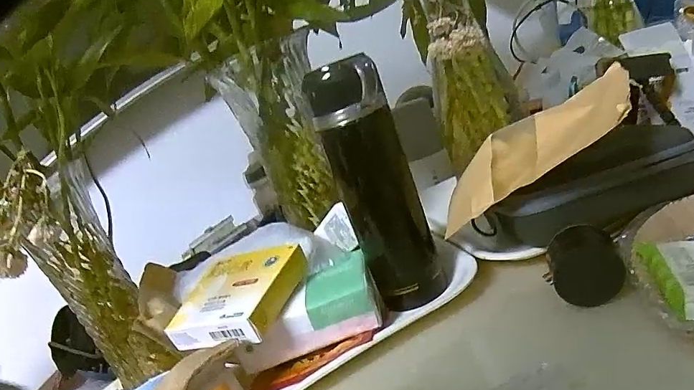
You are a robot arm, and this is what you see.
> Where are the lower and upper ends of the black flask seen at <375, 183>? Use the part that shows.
<419, 306> and <334, 61>
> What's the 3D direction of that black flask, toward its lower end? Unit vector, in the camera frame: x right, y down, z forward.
(0.36, 0.90, 0.25)
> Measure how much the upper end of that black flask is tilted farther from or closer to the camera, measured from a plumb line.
0 deg
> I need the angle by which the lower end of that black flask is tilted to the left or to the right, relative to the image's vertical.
19 deg right
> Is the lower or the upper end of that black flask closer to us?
upper
